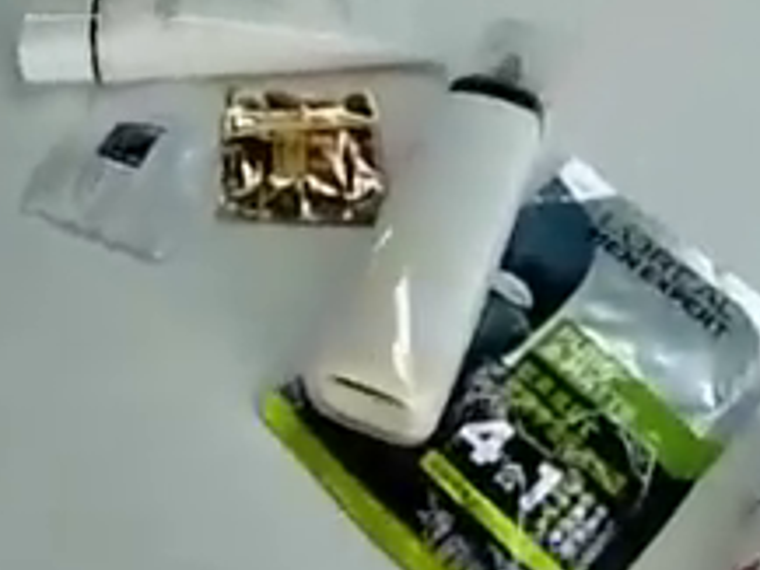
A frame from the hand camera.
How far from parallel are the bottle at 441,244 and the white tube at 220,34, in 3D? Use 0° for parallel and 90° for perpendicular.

53°

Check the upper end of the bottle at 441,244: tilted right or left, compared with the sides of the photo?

right

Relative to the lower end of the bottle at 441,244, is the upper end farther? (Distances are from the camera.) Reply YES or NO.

YES

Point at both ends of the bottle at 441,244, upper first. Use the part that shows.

516,55 and 359,429

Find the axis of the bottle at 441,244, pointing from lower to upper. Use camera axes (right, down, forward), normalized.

(0.37, -0.80, 0.48)

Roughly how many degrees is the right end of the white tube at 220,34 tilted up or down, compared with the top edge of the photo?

3° up

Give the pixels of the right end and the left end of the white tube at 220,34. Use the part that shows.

424,25 and 18,45

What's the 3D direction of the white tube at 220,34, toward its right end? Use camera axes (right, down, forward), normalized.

(0.95, -0.14, 0.28)

